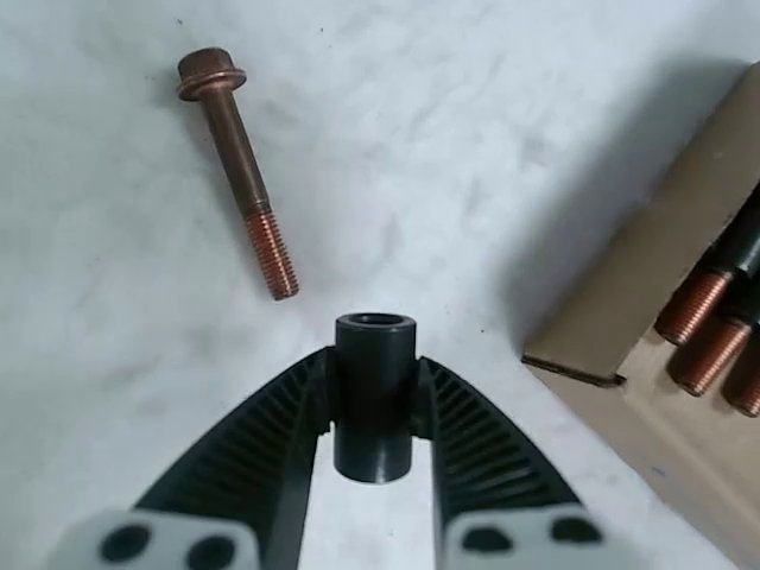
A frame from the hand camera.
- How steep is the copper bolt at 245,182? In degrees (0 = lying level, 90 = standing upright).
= 1°
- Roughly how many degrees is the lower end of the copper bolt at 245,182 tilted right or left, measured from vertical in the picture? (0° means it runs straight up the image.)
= right by 20°
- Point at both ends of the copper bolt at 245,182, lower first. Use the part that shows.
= 288,297 and 197,50
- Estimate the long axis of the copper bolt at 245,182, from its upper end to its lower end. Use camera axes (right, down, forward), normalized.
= (0.33, 0.94, 0.08)
